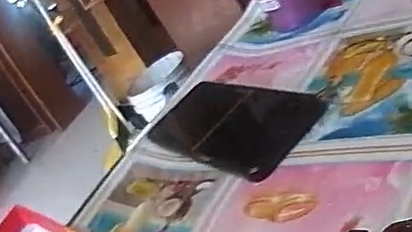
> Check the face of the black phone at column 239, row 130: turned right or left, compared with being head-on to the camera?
left
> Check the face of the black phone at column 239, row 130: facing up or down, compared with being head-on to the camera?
up
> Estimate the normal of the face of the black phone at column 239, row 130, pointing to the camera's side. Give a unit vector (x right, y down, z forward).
(-0.54, -0.72, -0.43)
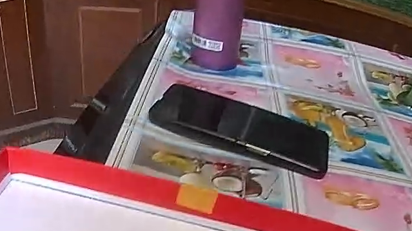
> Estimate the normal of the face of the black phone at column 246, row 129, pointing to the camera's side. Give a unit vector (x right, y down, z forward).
(0.17, -0.84, -0.52)
